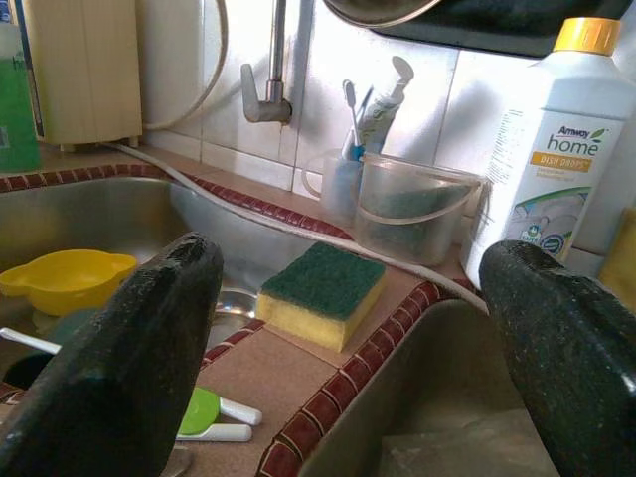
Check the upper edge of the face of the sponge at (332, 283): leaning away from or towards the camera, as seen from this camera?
away from the camera
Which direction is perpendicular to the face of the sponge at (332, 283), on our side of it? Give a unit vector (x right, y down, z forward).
[0.11, -0.90, -0.43]
